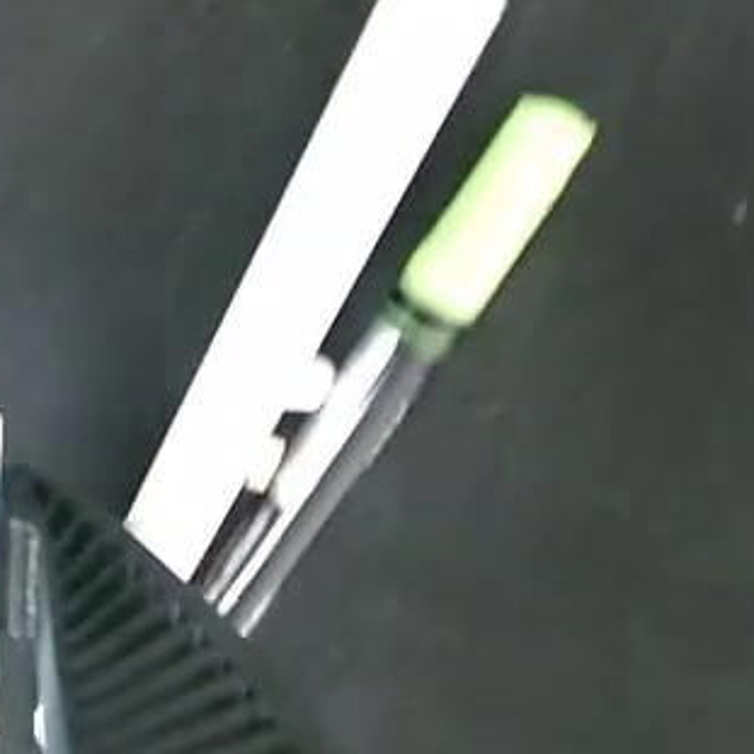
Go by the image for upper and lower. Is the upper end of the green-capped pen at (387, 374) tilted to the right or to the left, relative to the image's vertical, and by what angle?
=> right by 35 deg
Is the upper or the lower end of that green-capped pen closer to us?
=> upper
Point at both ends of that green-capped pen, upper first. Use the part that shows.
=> (572, 106) and (220, 617)
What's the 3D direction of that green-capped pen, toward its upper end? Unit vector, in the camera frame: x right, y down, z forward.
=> [0.50, -0.78, -0.37]
